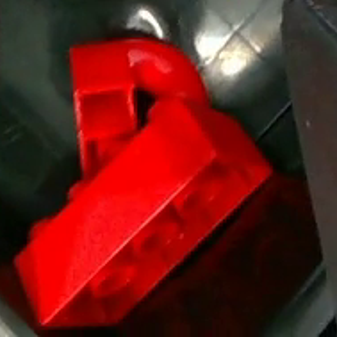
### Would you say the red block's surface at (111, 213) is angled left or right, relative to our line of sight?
Left

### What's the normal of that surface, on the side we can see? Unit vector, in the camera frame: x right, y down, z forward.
x=-0.45, y=-0.07, z=-0.89

